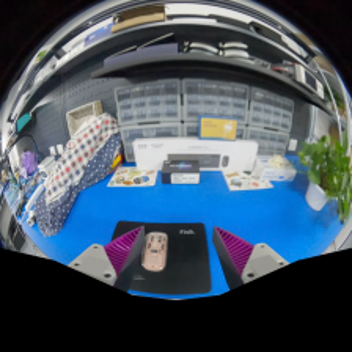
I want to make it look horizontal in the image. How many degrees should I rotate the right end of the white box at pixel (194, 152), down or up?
Turn it up by 4 degrees.
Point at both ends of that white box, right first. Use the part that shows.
(256, 158) and (132, 150)
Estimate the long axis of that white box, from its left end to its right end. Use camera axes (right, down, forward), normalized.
x=1.00, y=0.05, z=-0.05
